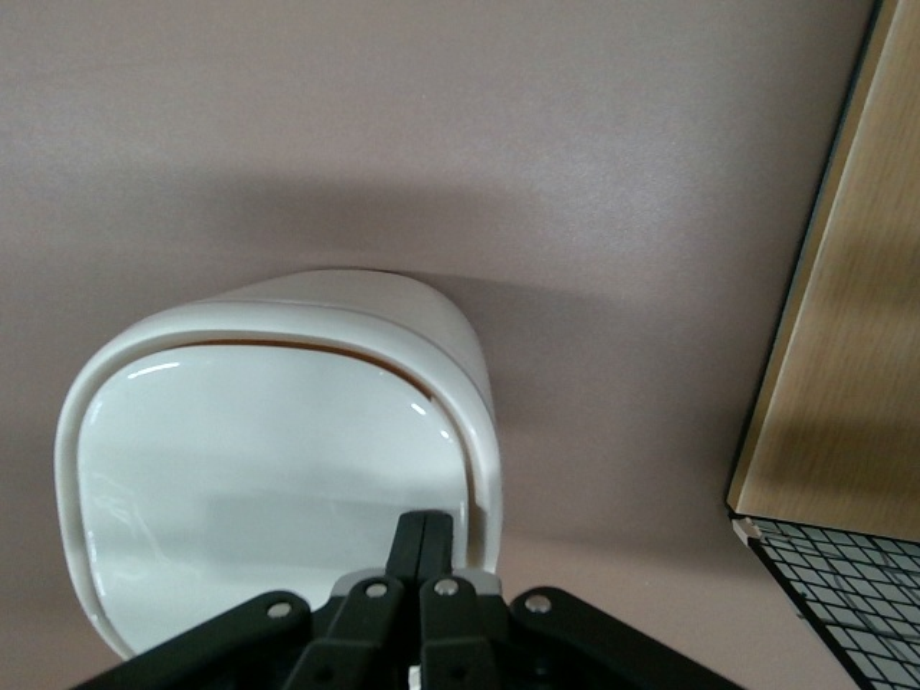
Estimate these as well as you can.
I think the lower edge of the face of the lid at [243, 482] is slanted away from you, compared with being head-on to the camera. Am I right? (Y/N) Y
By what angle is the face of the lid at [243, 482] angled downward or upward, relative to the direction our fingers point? 7° down.
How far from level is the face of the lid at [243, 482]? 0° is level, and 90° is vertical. 1°.
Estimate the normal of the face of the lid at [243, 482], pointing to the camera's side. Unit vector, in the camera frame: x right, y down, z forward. [-0.07, 0.25, -0.97]
